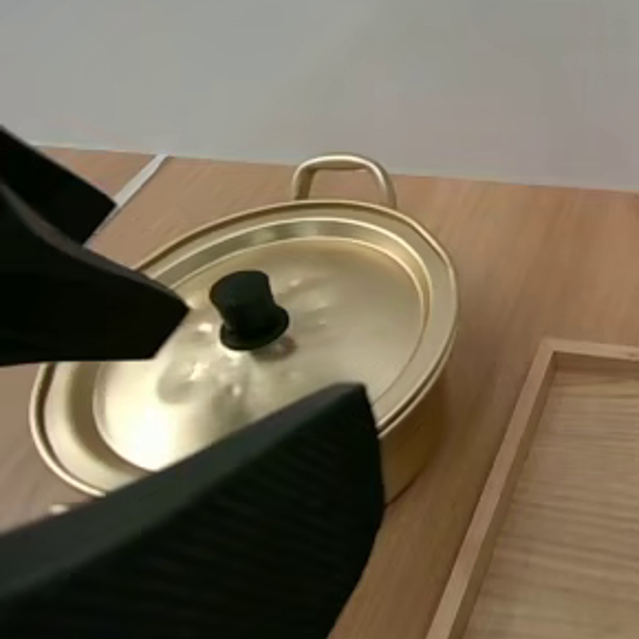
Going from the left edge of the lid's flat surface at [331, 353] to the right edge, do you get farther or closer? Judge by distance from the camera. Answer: Closer.
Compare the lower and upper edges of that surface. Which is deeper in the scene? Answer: Upper.
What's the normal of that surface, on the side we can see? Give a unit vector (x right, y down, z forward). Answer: [-0.30, -0.66, -0.69]
